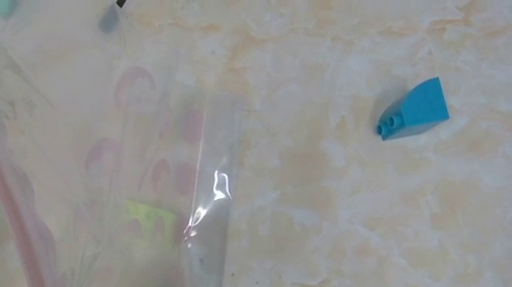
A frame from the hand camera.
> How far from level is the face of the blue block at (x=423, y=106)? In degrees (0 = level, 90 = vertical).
4°
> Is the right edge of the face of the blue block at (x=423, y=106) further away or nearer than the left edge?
further away
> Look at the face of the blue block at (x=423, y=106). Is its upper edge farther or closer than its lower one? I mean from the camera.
farther
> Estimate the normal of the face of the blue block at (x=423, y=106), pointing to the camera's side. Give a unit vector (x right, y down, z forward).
(0.17, -0.27, -0.95)
